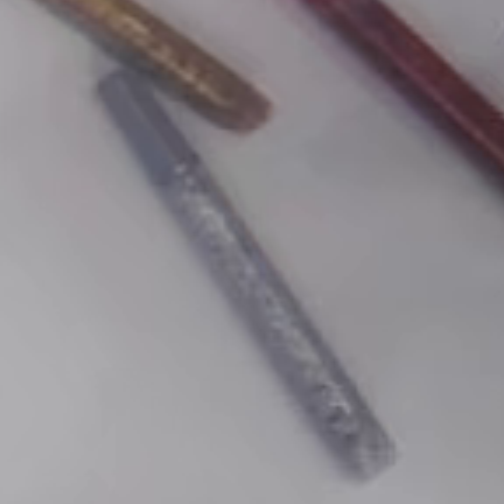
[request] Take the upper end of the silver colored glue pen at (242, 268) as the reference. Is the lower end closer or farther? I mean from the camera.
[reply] farther
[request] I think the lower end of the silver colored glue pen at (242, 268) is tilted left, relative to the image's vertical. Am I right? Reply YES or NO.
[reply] NO
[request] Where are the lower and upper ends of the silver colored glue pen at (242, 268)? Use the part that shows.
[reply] (379, 472) and (110, 71)
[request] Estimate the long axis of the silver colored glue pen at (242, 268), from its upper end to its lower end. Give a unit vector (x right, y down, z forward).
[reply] x=0.54, y=0.83, z=0.16
